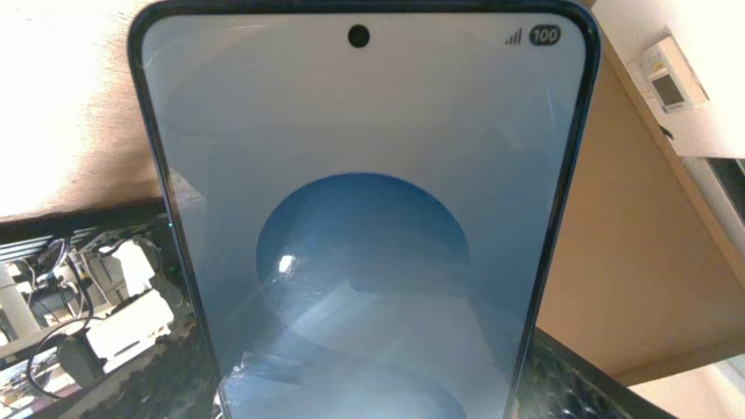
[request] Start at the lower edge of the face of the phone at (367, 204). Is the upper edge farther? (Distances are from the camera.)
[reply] No.
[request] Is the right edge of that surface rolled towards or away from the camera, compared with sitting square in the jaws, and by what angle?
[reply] Towards by 1°.
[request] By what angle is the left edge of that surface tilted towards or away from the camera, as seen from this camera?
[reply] Away by 2°.
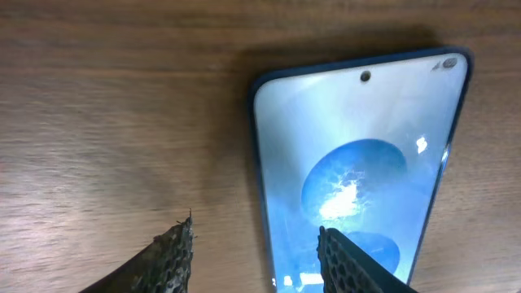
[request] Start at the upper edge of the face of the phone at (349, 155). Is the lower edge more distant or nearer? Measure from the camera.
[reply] More distant.
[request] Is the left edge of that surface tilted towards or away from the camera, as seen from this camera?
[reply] Towards.
